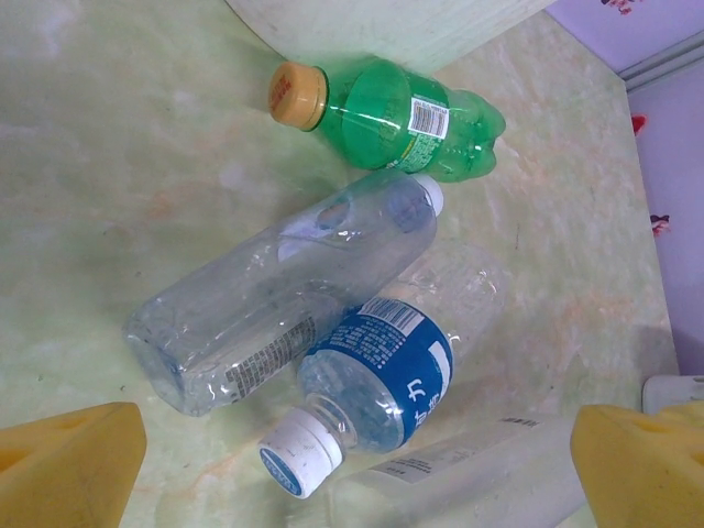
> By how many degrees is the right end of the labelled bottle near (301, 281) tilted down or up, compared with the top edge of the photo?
37° up
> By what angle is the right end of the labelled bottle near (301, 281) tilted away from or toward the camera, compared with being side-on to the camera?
37° away
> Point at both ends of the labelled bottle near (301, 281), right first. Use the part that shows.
(435, 180) and (155, 390)
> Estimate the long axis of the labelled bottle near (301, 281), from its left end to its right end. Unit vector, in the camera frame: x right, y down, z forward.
x=0.62, y=-0.49, z=0.61
